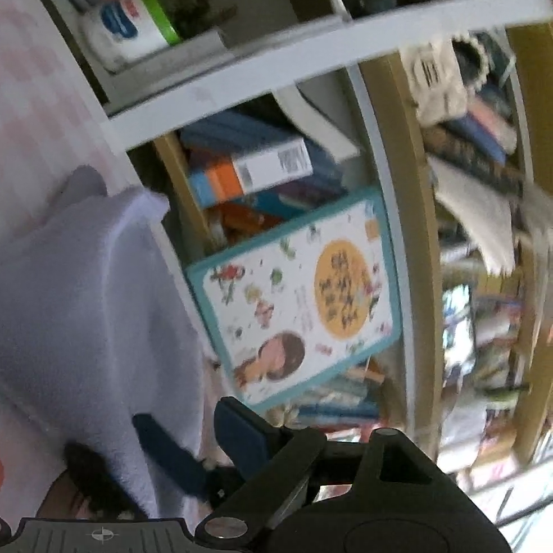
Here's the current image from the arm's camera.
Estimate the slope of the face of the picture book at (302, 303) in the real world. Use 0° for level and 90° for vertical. 70°.
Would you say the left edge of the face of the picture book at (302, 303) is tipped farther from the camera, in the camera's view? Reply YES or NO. NO
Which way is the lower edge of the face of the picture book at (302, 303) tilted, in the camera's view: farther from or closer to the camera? Farther from the camera.
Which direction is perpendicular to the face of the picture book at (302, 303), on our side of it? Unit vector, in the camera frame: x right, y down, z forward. x=0.41, y=0.30, z=-0.86
